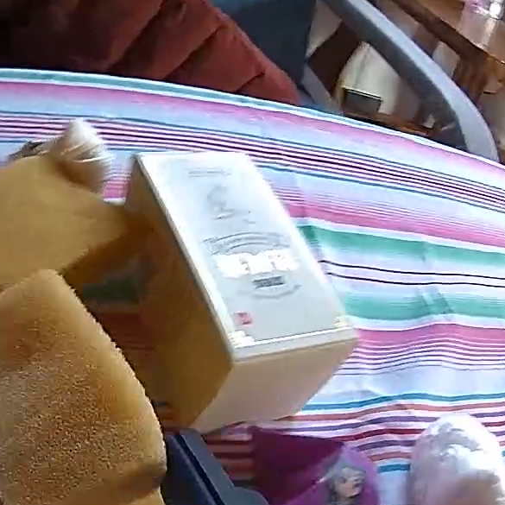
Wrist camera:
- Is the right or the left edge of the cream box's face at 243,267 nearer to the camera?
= left
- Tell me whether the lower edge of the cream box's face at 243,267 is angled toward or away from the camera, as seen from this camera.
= toward
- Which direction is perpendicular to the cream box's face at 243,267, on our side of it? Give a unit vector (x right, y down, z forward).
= [0.34, -0.70, -0.64]
